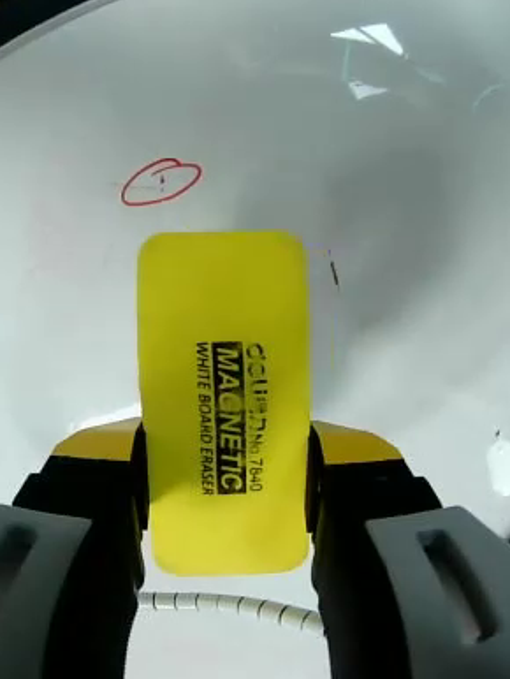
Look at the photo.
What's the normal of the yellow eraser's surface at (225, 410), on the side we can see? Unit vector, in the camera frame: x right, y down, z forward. x=0.10, y=0.00, z=-1.00
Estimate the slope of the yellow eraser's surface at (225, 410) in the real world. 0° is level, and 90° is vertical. 8 degrees.
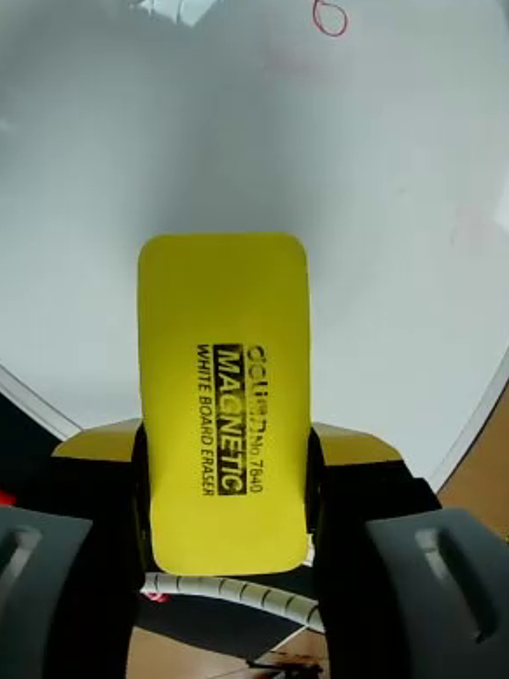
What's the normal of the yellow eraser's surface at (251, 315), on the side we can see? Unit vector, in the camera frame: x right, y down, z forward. x=0.13, y=-0.12, z=-0.98
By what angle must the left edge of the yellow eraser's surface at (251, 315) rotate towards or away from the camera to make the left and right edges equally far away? Turn it 7 degrees away from the camera.
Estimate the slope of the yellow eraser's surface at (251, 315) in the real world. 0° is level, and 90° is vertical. 17 degrees.
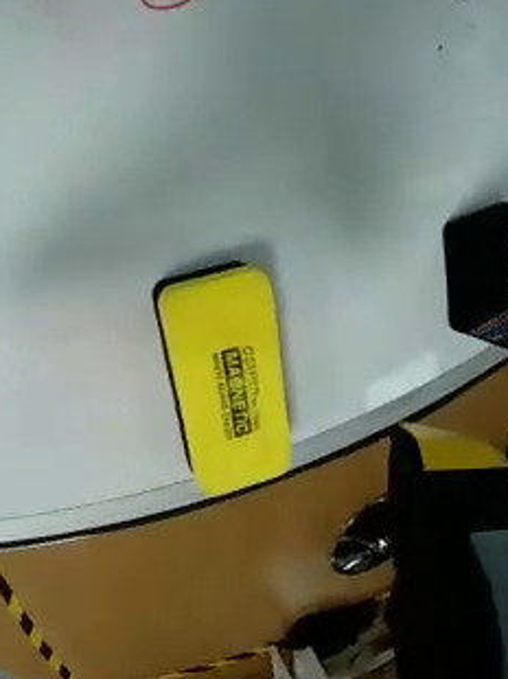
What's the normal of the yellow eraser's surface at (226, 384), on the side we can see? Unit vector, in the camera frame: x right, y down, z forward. x=0.33, y=0.29, z=-0.90
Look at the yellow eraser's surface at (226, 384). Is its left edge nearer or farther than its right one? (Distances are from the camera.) Nearer.
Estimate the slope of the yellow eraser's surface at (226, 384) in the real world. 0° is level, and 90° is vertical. 2 degrees.
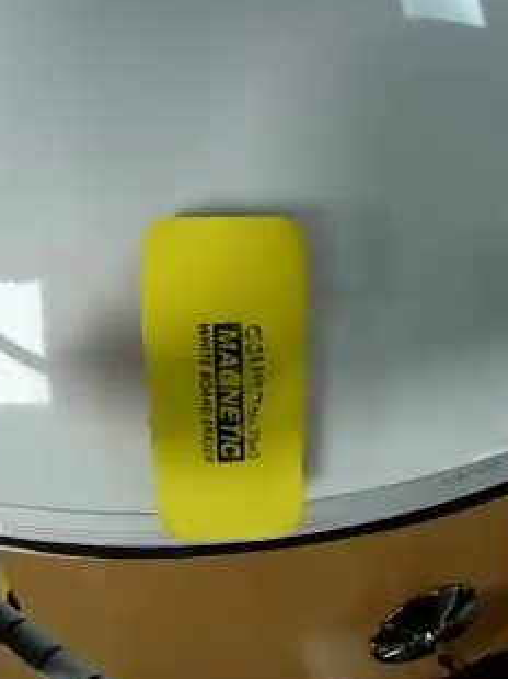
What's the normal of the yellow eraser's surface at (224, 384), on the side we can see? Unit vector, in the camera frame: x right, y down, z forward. x=0.13, y=0.19, z=-0.97
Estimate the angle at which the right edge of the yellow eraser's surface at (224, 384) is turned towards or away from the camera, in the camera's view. 4 degrees away from the camera.
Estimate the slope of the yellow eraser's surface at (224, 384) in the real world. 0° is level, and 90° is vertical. 1 degree.
